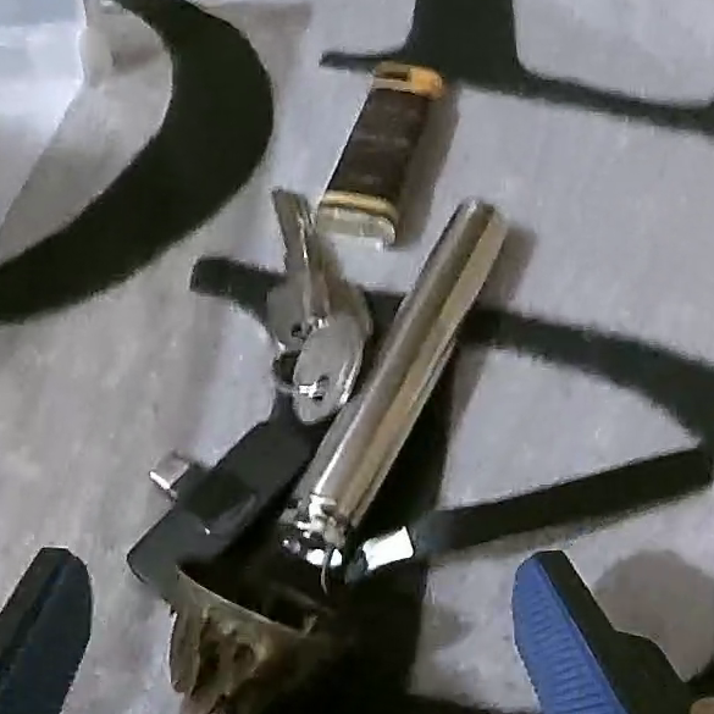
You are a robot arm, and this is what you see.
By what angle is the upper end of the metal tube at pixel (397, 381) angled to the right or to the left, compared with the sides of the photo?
Right by 28 degrees.
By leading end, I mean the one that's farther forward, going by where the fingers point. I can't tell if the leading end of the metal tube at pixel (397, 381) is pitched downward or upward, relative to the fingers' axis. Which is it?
Up.
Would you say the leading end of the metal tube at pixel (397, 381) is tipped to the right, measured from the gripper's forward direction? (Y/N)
Y
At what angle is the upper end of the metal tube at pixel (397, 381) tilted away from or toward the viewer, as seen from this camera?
Away by 37 degrees.
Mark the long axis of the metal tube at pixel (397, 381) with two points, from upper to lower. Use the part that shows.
(490, 205) and (301, 556)
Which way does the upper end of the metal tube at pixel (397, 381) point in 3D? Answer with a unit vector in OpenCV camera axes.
(0.42, -0.71, 0.57)
